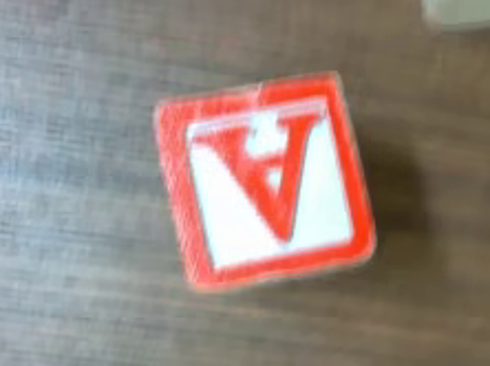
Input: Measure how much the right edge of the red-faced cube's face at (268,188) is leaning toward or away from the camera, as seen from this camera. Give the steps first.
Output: Normal (right, down, forward): [-0.18, -0.17, -0.97]
Result: toward by 9°
